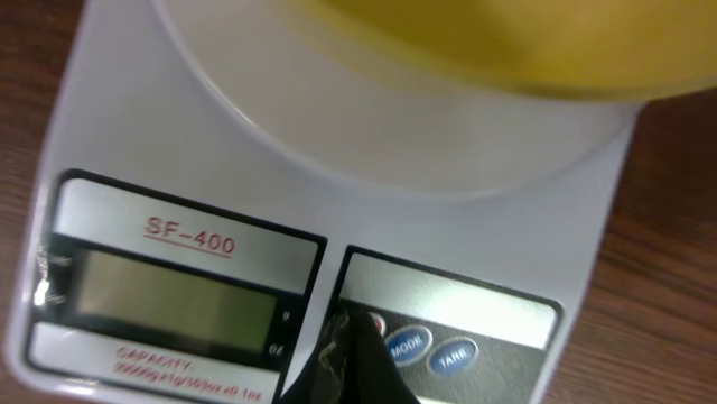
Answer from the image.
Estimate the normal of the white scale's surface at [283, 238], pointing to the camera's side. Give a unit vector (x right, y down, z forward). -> (0.09, 0.14, -0.99)
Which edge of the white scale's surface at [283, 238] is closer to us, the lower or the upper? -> upper
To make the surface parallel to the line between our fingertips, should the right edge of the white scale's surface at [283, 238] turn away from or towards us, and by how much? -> turn it towards us by 5°
